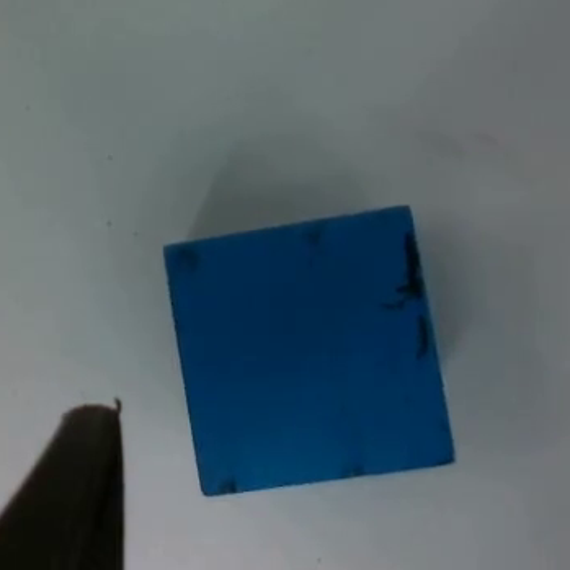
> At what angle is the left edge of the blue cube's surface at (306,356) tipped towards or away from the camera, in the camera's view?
towards the camera by 2°
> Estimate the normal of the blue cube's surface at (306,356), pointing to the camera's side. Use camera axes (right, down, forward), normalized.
x=0.02, y=0.02, z=-1.00
